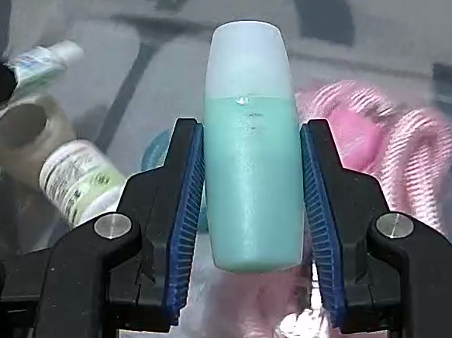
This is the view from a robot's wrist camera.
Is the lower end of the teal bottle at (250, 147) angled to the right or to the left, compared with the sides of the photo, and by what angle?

3° right

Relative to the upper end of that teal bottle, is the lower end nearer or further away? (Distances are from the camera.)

nearer

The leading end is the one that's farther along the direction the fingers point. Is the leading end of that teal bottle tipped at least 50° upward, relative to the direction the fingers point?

no

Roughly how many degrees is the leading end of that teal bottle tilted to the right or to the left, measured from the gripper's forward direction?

3° left

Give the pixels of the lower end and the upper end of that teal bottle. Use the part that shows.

(257, 273) and (244, 20)

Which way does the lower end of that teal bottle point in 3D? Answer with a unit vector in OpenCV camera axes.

x=0.02, y=0.94, z=-0.35

